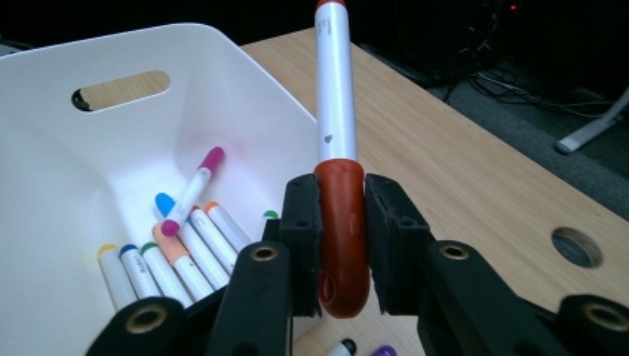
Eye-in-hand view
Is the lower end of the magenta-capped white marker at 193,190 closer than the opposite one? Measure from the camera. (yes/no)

Yes.

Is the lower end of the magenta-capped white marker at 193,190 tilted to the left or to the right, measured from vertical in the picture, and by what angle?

Left by 32°.

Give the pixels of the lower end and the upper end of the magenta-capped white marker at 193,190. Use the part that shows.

165,235 and 220,147

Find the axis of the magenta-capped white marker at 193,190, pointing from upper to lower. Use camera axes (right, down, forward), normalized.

(-0.10, 0.60, -0.79)

